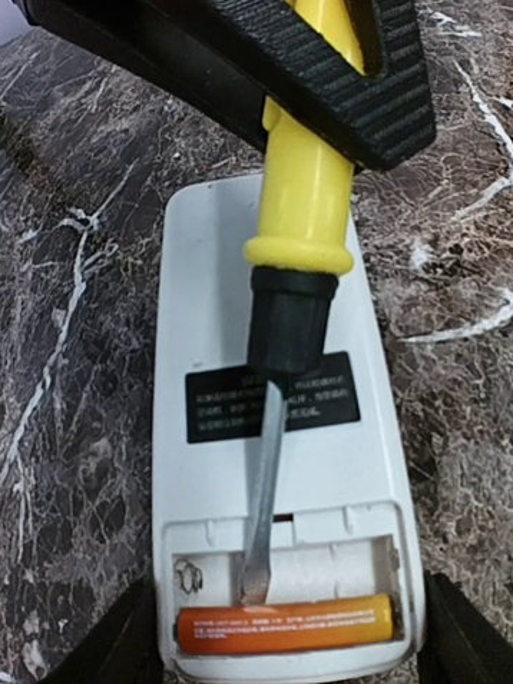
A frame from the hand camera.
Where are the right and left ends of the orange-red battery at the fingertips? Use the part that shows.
x=393, y=617 and x=176, y=632
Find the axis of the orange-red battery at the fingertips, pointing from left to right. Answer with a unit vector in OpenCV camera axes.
x=0.99, y=-0.11, z=-0.08
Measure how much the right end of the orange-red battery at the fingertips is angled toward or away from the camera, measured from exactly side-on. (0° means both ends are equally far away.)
5 deg toward.
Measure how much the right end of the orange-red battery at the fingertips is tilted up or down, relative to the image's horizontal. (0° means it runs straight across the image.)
4 deg up.
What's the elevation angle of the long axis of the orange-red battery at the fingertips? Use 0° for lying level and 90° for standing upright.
9 deg.
